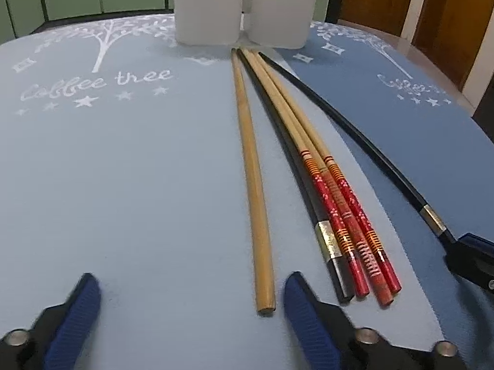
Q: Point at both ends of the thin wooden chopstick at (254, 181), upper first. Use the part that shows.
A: (232, 50) and (266, 314)
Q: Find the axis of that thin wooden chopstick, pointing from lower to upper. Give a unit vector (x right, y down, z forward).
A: x=-0.08, y=-0.76, z=0.65
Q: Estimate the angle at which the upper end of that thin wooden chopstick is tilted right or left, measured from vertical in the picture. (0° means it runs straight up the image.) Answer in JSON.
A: {"direction": "left", "degrees": 7}
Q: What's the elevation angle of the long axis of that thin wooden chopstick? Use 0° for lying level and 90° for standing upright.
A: 0°
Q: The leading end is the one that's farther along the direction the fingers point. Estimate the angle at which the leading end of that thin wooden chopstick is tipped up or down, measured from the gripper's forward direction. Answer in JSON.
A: {"direction": "up", "degrees": 36}
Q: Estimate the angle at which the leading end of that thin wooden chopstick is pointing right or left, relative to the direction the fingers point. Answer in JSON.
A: {"direction": "right", "degrees": 3}
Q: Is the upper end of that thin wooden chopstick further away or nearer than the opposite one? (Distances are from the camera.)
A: Further away
